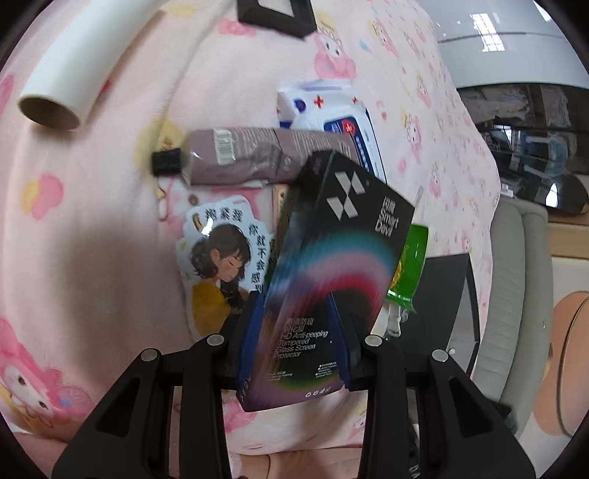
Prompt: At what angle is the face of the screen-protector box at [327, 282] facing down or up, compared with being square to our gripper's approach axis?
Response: 0°.

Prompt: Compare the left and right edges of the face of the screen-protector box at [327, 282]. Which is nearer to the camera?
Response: Left.

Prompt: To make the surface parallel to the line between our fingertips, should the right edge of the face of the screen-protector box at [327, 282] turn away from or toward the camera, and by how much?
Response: Turn it toward the camera by 29°.

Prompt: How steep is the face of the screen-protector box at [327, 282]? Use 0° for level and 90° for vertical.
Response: 12°.

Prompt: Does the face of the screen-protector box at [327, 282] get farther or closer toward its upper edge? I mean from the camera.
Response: Closer.

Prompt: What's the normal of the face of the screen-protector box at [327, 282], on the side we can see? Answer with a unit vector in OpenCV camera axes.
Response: [0.50, 0.23, -0.84]

